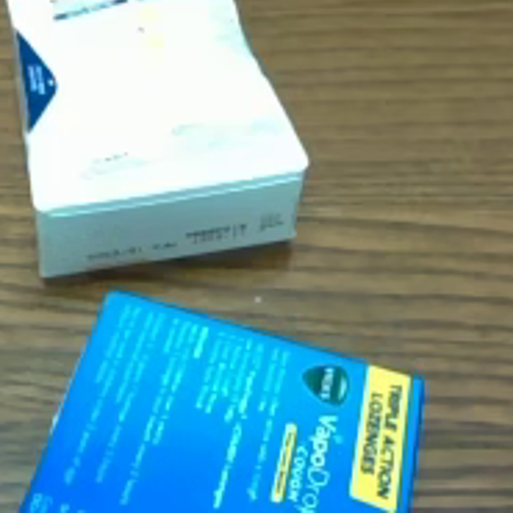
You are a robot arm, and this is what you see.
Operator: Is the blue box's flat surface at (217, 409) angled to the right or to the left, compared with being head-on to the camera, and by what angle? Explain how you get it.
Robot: Normal (right, down, forward): (0.11, -0.62, -0.78)
Result: Right by 6 deg
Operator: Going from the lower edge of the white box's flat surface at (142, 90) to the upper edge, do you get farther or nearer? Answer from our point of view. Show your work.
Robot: Normal (right, down, forward): (0.06, -0.58, -0.81)
Result: Farther
